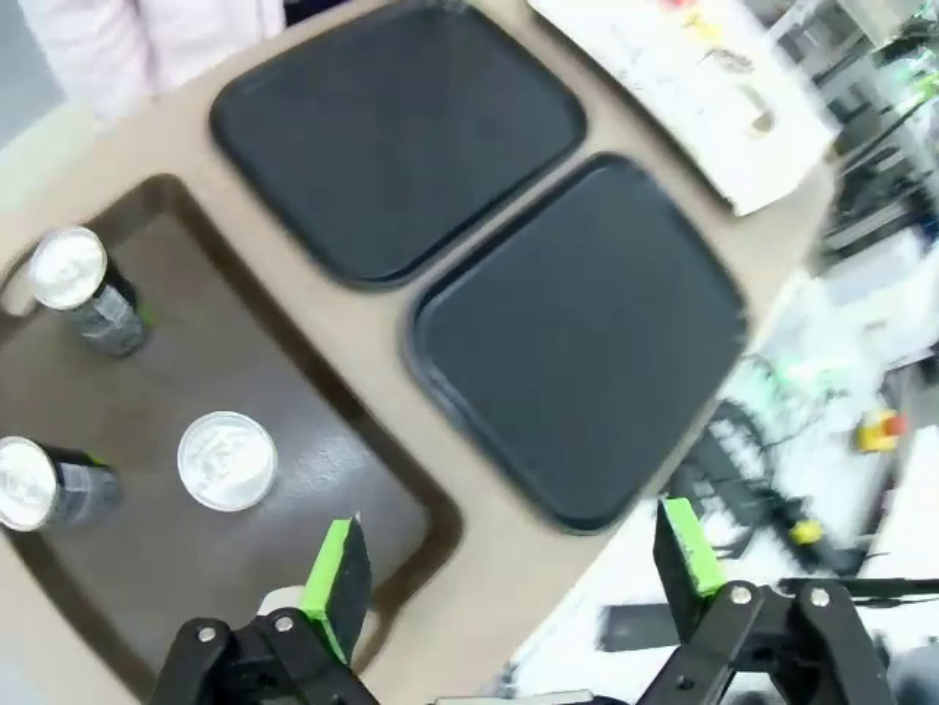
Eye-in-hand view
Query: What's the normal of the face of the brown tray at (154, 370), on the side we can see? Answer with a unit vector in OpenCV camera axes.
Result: (0.30, -0.24, -0.92)
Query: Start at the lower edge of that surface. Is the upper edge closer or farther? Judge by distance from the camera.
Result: Farther.
